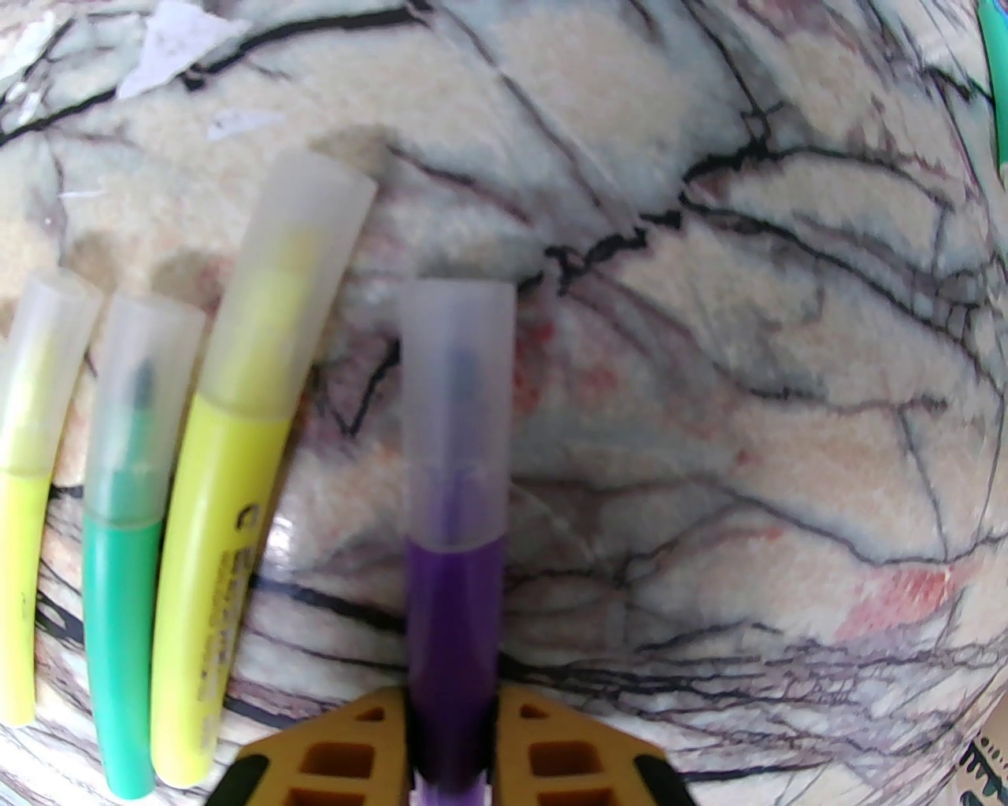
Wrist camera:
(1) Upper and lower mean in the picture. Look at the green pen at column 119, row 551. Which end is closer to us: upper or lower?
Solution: Upper.
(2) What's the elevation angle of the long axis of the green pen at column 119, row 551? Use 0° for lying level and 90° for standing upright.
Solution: 4°.
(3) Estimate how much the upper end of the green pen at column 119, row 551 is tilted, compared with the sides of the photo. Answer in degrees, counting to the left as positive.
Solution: -4
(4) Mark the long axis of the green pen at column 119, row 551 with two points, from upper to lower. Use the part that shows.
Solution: column 163, row 297 and column 132, row 799
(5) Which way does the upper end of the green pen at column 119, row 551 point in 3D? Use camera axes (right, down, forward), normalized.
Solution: (0.33, -0.94, -0.08)
